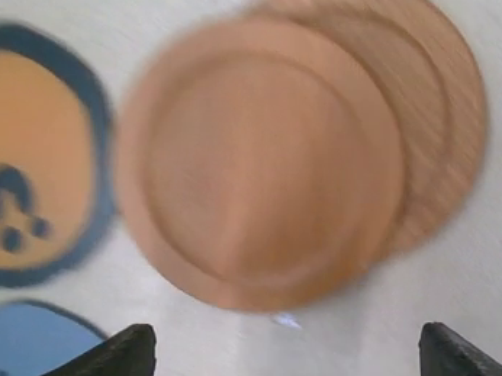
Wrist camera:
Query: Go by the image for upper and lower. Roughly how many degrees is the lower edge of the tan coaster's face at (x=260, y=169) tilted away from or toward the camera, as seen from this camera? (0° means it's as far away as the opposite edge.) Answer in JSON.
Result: {"direction": "away", "degrees": 5}
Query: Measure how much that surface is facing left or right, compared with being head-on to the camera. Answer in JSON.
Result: {"direction": "left", "degrees": 17}
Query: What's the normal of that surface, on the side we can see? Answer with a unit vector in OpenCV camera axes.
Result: x=-0.30, y=0.11, z=-0.95
